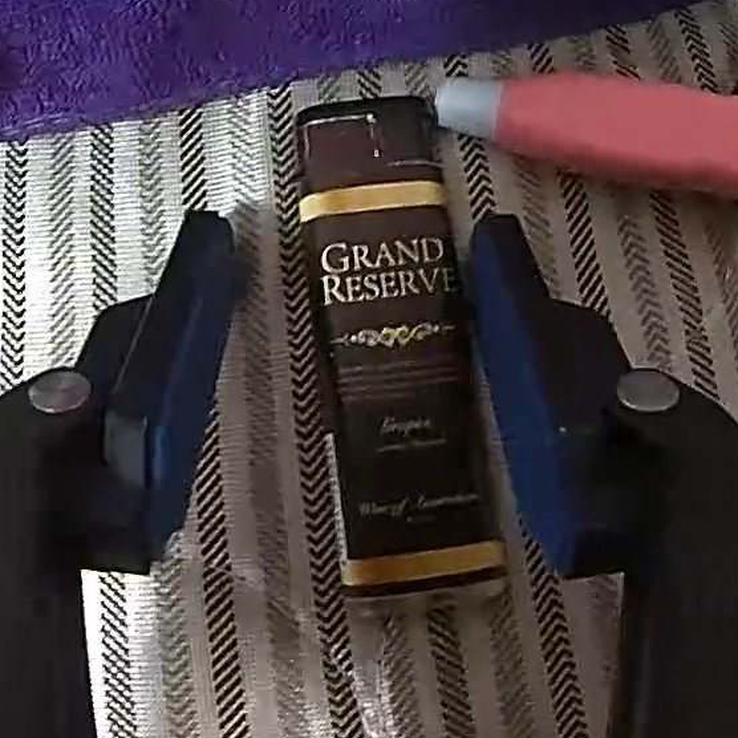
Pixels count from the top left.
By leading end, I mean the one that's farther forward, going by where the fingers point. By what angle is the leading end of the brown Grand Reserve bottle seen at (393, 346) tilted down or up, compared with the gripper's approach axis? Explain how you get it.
Ends: upper (348, 100); lower (438, 589)
Axis, lower to upper (right, down, forward): x=-0.17, y=-0.98, z=0.12
Fingers: x=-0.03, y=-0.63, z=0.78
Result: Up by 44°
